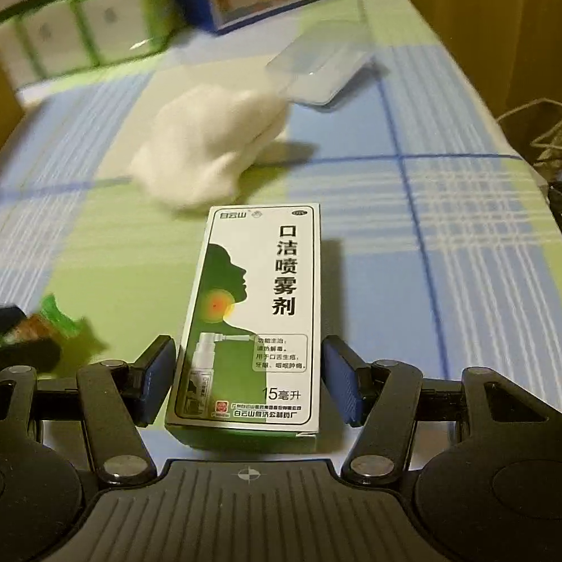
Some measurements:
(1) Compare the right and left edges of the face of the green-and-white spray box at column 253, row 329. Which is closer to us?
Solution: the right edge
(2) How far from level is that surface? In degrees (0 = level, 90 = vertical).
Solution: 1°
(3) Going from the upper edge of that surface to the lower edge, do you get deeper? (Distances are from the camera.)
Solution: nope
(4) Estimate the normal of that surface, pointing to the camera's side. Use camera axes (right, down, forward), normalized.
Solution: [-0.11, -0.58, -0.81]
